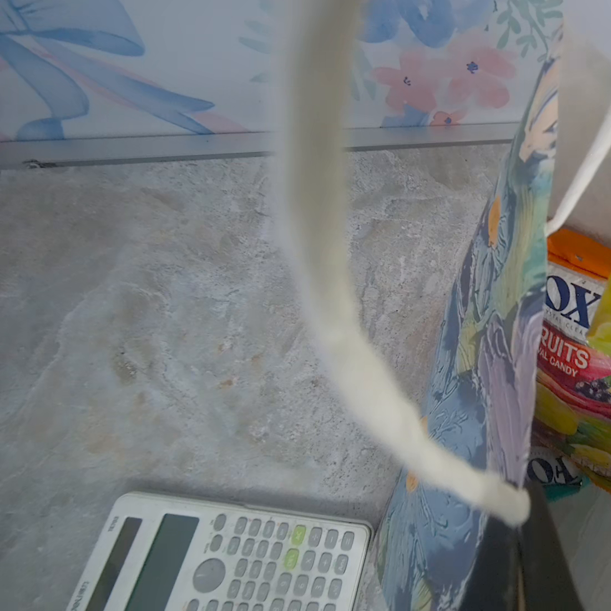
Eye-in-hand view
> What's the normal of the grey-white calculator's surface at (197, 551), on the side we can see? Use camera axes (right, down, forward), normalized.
(-0.30, -0.26, -0.92)
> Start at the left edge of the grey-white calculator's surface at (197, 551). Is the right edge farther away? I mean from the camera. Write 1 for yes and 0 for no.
0
